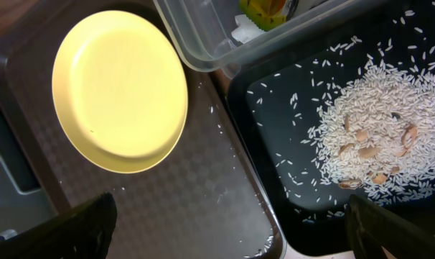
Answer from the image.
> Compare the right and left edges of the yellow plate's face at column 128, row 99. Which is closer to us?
Right
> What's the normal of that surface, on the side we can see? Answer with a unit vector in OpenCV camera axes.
[-0.29, 0.18, -0.94]
